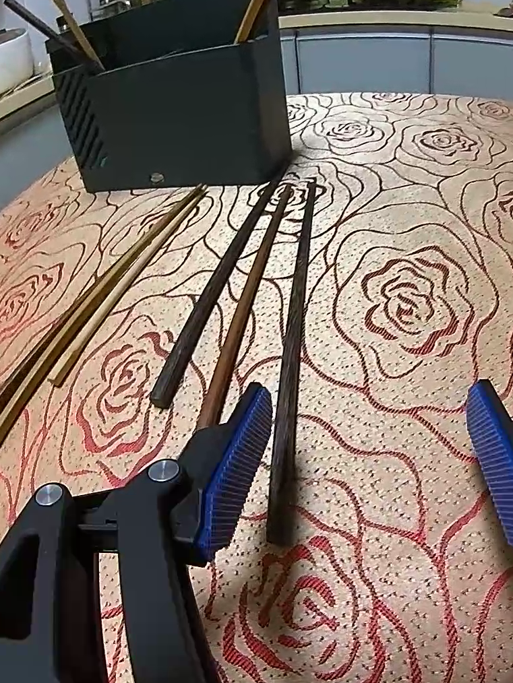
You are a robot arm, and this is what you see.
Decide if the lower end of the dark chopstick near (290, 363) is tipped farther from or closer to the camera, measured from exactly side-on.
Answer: Closer
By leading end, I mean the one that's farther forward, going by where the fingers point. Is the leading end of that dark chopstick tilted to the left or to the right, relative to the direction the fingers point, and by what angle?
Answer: Left by 3 degrees
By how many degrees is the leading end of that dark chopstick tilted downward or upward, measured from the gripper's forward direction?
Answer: Up by 25 degrees
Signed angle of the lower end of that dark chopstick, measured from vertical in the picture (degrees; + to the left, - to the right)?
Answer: 6
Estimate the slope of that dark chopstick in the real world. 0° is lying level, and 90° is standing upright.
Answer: 0 degrees
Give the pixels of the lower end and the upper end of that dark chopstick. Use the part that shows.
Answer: (277, 545) and (314, 180)
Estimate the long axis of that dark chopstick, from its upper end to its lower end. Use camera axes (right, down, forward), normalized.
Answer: [-0.15, 0.73, -0.66]
